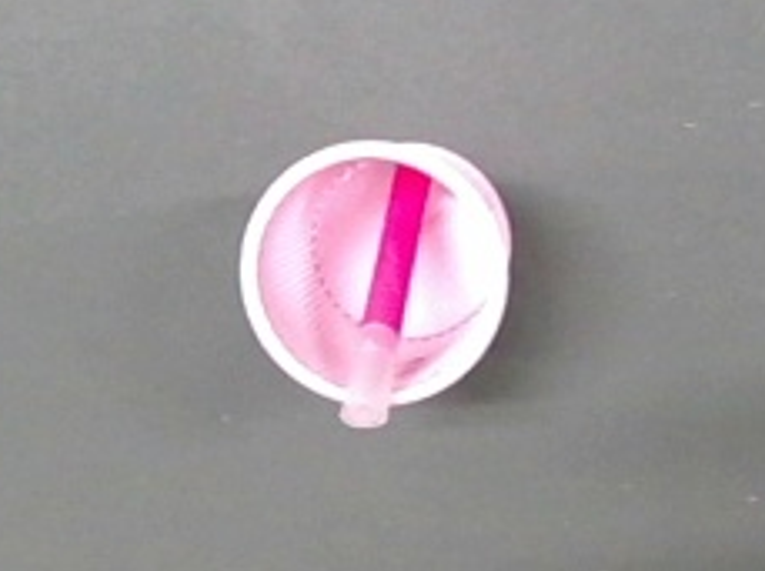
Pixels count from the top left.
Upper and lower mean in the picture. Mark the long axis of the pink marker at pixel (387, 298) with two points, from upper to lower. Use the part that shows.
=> (415, 167) and (360, 428)
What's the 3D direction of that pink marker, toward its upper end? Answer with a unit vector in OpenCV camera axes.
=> (0.17, -0.78, 0.61)
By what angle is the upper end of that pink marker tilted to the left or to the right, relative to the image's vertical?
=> Right by 12°.
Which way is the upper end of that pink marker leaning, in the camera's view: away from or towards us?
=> Away.
